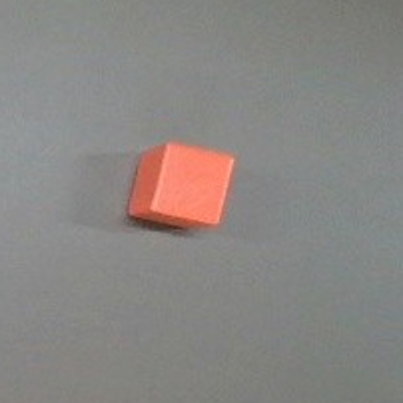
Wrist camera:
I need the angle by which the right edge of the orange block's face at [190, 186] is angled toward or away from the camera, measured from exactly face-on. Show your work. Normal (right, down, forward): [0.42, -0.02, -0.91]
Result: 24 deg away from the camera
